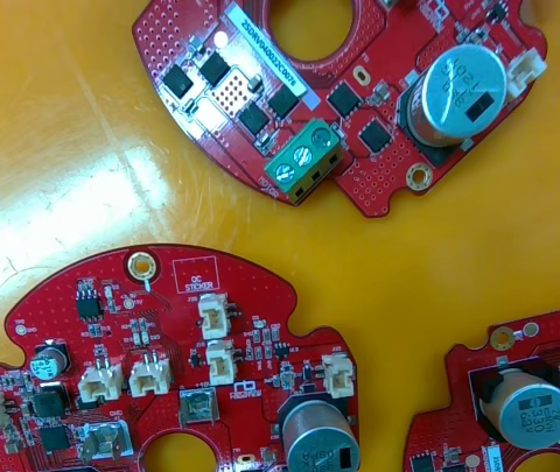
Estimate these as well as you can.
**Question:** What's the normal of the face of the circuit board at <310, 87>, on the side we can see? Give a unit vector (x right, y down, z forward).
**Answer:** (-0.04, 0.03, -1.00)

